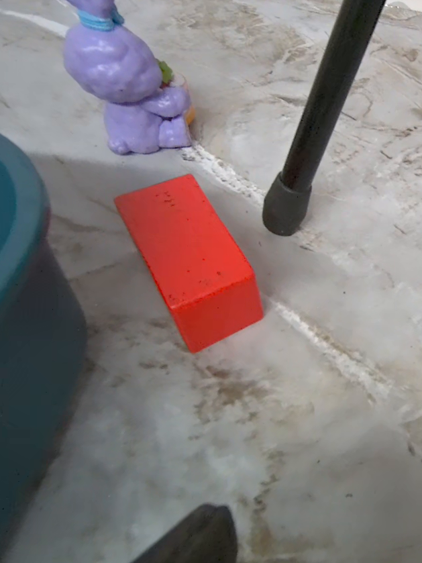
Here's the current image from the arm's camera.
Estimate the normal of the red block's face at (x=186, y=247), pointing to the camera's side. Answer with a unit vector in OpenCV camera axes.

[-0.20, -0.59, -0.78]

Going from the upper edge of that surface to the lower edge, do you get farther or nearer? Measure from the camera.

Nearer.

